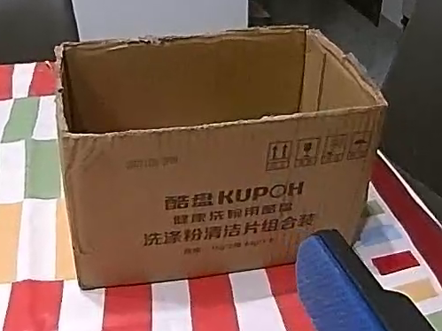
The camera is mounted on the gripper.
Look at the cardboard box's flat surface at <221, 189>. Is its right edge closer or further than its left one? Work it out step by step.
Normal (right, down, forward): [0.23, 0.61, -0.76]
Result: further
